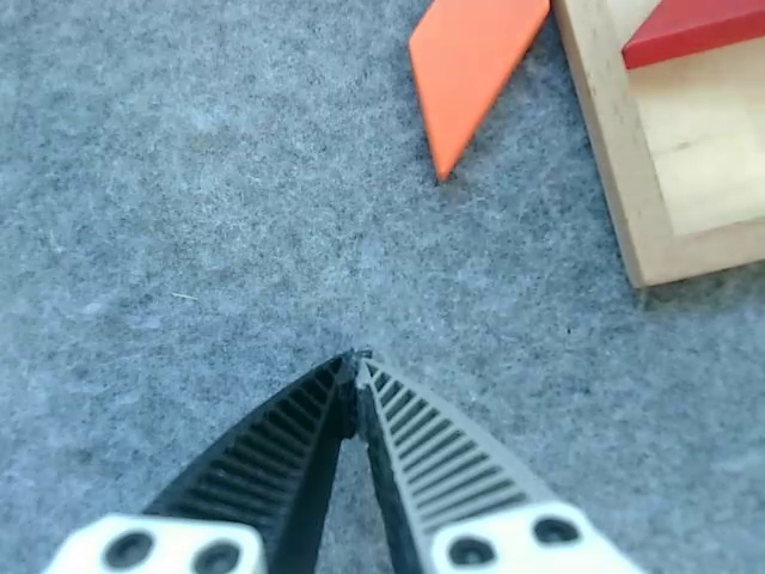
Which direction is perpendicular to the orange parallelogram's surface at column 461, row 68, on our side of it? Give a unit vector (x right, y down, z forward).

x=-0.09, y=-0.08, z=-0.99

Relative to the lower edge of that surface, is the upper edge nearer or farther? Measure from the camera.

farther

